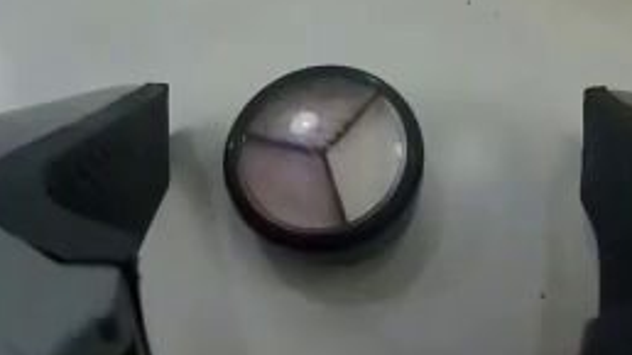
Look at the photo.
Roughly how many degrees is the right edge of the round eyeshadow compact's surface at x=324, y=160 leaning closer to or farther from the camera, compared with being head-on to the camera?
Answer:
8° closer
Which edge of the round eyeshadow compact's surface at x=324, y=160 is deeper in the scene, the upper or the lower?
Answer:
Upper
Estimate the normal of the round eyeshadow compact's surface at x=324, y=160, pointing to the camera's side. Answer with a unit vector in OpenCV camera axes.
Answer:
x=-0.15, y=-0.16, z=-0.98
